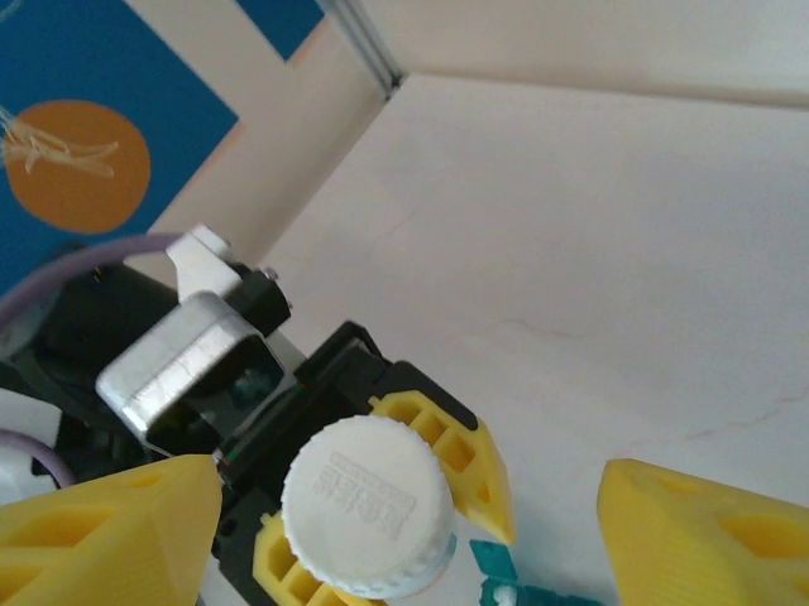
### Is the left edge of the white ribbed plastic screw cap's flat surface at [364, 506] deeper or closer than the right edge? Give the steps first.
Normal (right, down, forward): [-0.11, -0.45, -0.88]
Result: deeper

